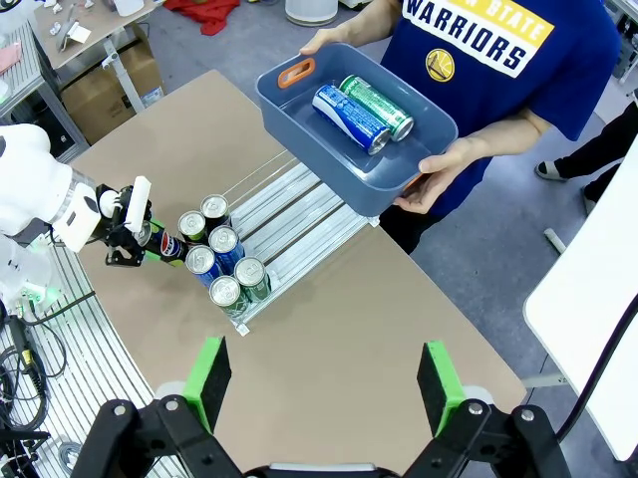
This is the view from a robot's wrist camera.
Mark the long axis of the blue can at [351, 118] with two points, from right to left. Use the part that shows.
[384, 145] and [316, 92]
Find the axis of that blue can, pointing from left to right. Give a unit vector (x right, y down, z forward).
(0.67, 0.68, -0.28)
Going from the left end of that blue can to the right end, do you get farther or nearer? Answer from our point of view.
Nearer.
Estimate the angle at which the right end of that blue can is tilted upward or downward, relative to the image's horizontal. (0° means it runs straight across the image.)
38 deg down.
